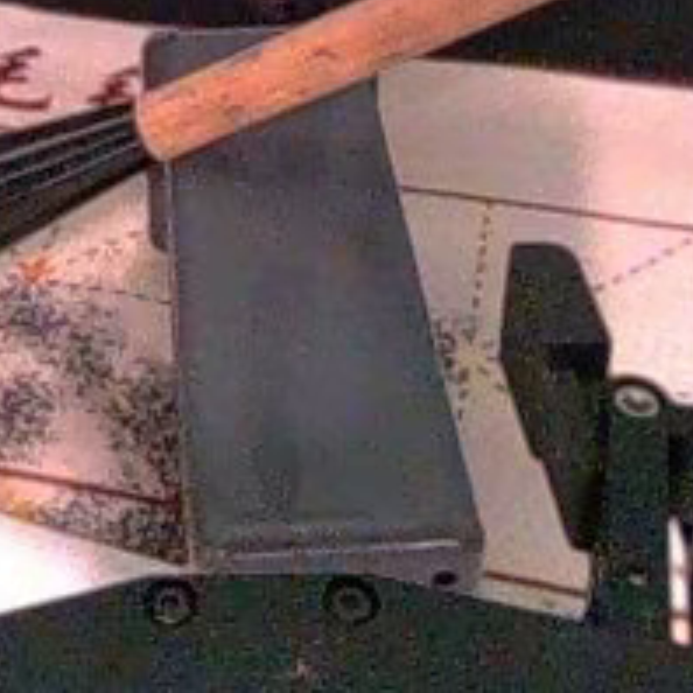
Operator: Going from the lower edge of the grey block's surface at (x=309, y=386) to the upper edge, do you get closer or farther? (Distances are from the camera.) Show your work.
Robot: Normal (right, down, forward): [-0.04, -0.68, -0.73]
Result: Farther.
